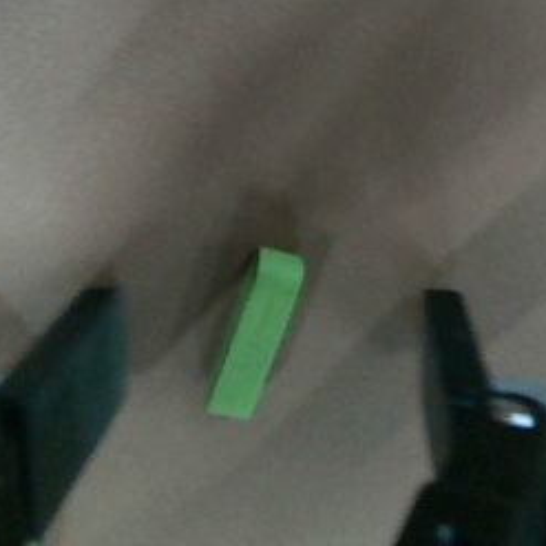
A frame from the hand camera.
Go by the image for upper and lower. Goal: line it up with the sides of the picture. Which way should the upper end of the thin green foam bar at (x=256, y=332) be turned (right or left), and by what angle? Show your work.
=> Ends: upper (x=283, y=250); lower (x=227, y=418)
Result: Turn it left by 18 deg.
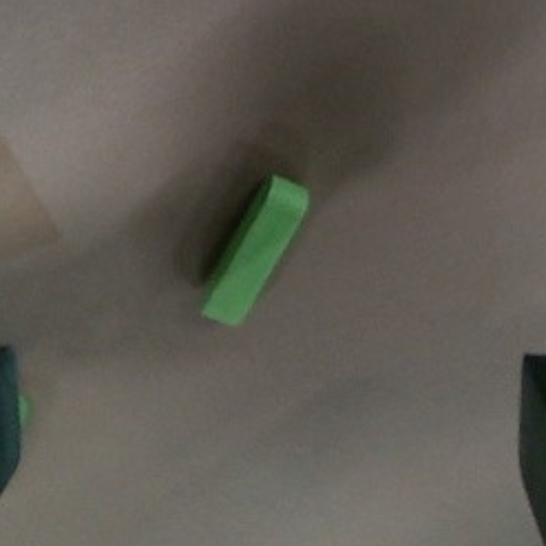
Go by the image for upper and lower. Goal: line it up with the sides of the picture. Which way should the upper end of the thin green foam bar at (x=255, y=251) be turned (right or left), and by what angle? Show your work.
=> Ends: upper (x=292, y=181); lower (x=217, y=323)
Result: Turn it left by 28 deg.
